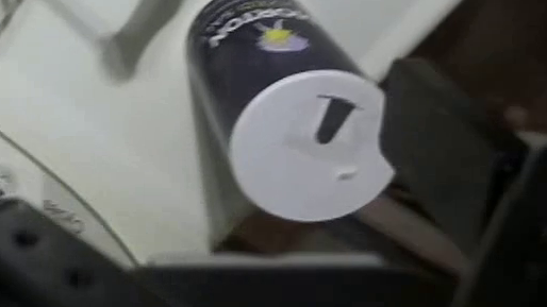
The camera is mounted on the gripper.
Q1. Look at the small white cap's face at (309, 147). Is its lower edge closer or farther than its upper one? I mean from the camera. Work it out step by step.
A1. Normal (right, down, forward): [0.18, 0.54, -0.82]
Result: Farther

